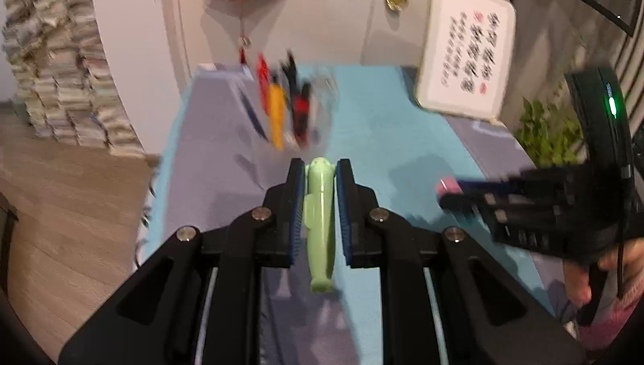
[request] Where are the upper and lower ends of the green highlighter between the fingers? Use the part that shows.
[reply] (318,157) and (323,292)
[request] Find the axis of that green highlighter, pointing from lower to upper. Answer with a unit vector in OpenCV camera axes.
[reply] x=-0.04, y=-0.94, z=0.33
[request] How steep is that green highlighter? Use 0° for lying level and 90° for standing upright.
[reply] 14 degrees
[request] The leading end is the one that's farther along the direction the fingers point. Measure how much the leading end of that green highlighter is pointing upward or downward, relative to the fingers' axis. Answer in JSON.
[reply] {"direction": "up", "degrees": 38}
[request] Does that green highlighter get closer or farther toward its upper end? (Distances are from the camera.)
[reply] farther
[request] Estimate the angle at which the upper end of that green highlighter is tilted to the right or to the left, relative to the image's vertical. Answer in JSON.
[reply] {"direction": "left", "degrees": 2}
